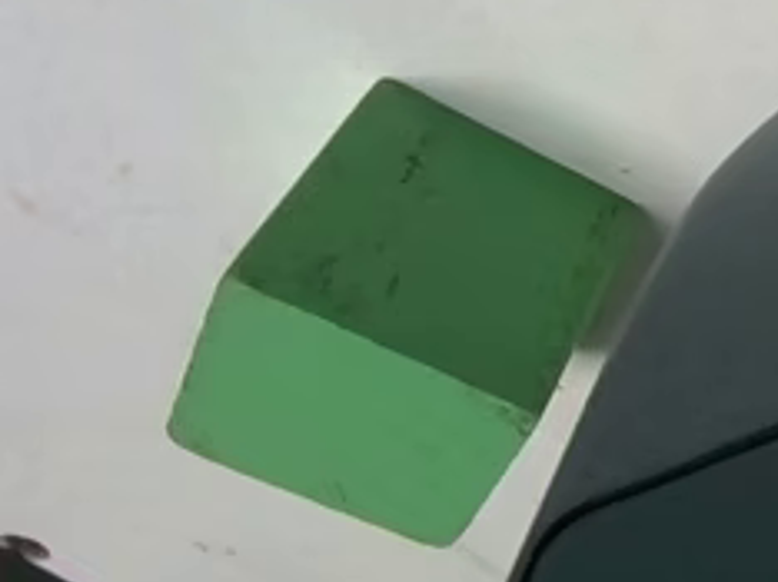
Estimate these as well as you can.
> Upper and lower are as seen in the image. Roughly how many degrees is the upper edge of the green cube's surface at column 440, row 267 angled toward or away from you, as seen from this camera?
32° away from me
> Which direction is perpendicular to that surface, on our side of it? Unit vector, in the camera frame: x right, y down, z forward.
(0.23, -0.50, -0.83)
